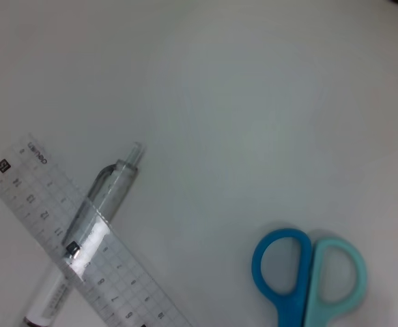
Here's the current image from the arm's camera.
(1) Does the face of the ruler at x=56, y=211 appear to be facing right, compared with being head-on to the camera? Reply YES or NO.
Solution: NO
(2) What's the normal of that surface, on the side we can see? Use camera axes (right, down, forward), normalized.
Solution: x=-0.10, y=-0.21, z=-0.97
